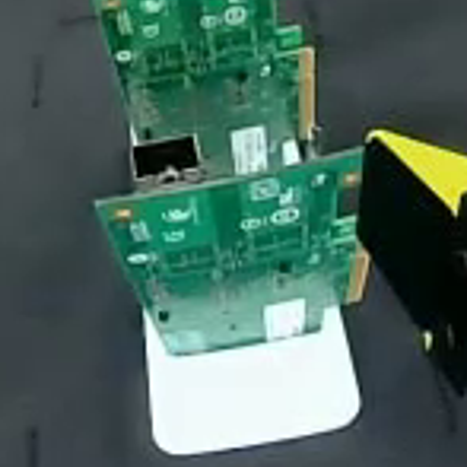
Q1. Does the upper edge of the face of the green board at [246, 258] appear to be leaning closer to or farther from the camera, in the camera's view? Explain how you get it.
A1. Normal (right, down, forward): (0.16, 0.86, -0.48)
Result: Closer to the camera.

